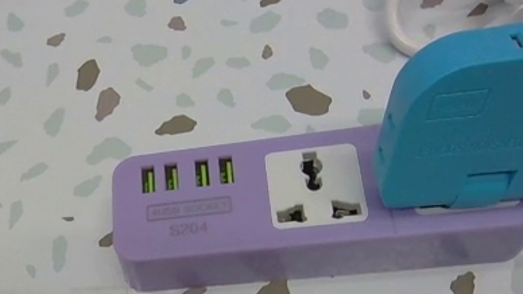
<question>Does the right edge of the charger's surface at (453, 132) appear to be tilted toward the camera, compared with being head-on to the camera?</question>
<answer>nope</answer>
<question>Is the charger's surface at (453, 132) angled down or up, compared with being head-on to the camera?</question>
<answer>down</answer>
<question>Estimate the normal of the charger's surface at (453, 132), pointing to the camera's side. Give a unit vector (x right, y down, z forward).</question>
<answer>[0.10, 0.65, -0.75]</answer>
